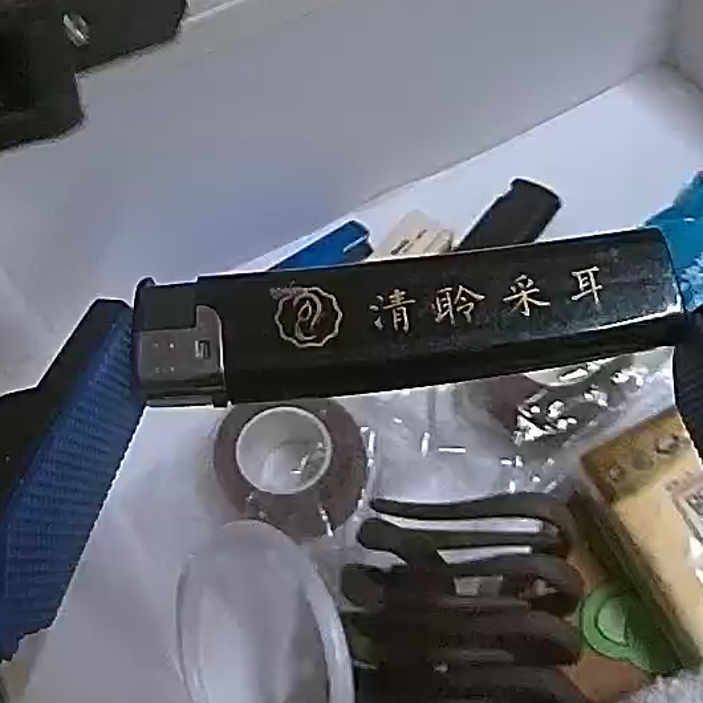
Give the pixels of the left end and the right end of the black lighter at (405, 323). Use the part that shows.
(132, 351) and (677, 278)
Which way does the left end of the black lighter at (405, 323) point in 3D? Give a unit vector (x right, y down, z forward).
(-0.99, 0.13, -0.01)
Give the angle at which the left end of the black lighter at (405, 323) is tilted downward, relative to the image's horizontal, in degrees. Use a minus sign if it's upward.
8
